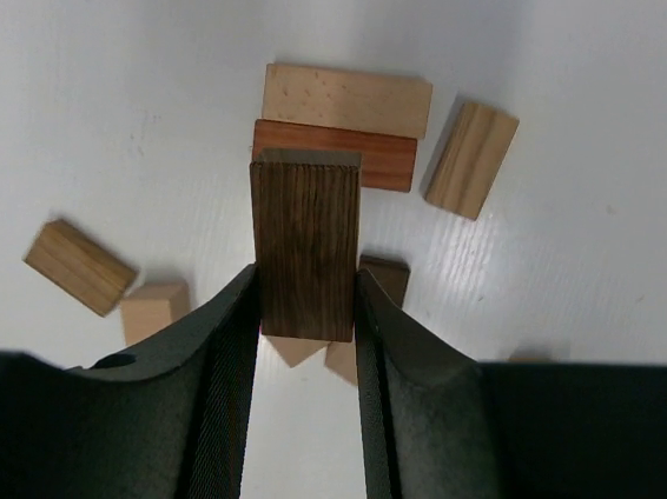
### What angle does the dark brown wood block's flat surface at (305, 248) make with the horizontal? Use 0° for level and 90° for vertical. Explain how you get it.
Normal (right, down, forward): [-0.09, 0.48, -0.87]
Up: [-0.04, 0.25, -0.97]
Result: 14°

